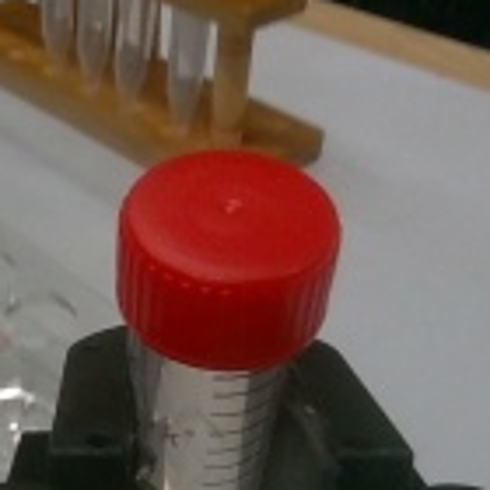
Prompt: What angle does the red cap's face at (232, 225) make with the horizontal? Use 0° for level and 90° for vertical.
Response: 9 degrees.

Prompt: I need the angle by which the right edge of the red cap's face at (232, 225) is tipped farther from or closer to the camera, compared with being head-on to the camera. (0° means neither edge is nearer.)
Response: Farther by 6 degrees.

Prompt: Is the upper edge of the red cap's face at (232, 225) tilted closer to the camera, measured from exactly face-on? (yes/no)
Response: No.

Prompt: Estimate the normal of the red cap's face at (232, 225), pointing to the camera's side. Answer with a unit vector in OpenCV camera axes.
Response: (0.09, -0.70, -0.71)

